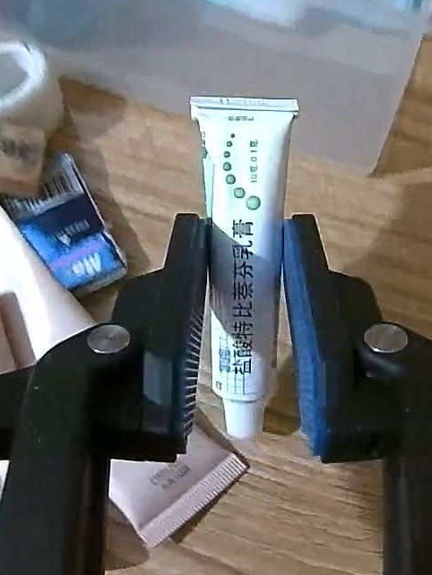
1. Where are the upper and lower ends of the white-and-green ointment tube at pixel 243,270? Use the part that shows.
243,98 and 243,441
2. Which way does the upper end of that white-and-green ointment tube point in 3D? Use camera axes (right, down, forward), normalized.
(-0.01, -0.96, -0.27)
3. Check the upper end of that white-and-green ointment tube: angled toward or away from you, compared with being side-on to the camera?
toward
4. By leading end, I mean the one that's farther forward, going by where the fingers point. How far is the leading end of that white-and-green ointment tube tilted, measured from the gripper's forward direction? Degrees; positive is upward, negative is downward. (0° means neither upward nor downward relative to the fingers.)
71
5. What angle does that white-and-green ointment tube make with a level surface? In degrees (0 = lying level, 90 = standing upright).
37°
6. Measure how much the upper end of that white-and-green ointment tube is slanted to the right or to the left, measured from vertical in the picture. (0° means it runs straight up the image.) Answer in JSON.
{"direction": "none", "degrees": 0}
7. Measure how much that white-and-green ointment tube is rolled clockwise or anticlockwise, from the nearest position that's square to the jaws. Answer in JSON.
{"direction": "none", "degrees": 0}
